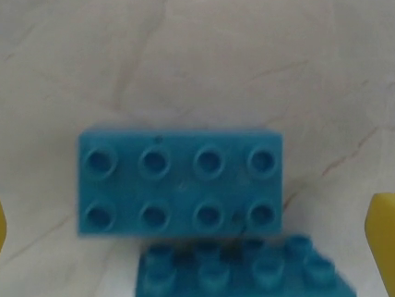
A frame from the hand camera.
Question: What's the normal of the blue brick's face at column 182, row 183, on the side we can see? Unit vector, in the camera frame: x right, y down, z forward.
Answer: [0.10, 0.18, -0.98]

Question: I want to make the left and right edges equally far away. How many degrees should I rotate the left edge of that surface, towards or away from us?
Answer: turn it 3 degrees away from us

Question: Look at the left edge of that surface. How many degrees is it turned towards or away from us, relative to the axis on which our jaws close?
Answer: 3 degrees towards us

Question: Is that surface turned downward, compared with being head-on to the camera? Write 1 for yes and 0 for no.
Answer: 1

